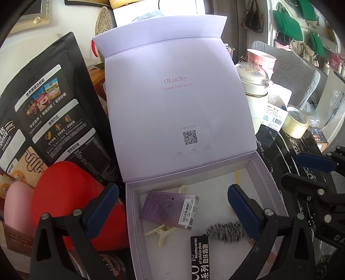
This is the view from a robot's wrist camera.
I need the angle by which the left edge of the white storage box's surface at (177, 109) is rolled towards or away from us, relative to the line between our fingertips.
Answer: 0°
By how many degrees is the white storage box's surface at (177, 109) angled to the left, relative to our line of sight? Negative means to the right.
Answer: -4
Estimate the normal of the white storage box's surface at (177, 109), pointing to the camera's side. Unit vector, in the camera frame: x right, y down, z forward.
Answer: (0.02, 0.00, -1.00)
